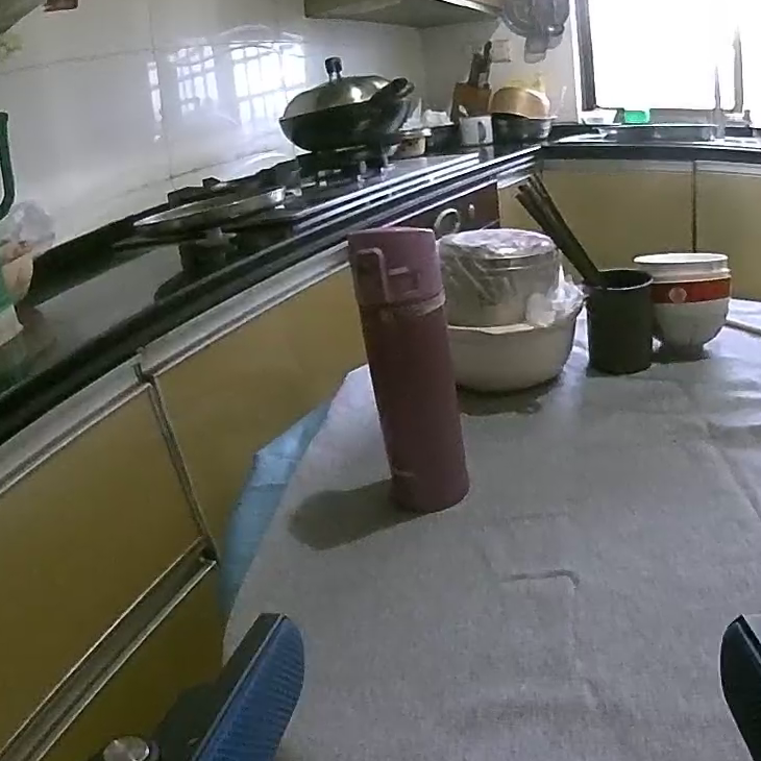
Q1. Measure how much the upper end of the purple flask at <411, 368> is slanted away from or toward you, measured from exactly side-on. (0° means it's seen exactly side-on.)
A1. 26° toward me

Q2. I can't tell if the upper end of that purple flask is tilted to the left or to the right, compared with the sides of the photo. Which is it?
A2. to the left

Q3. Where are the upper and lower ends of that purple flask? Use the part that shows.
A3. <384, 226> and <441, 511>

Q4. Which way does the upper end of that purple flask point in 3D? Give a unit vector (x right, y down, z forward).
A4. [-0.20, -0.88, -0.42]

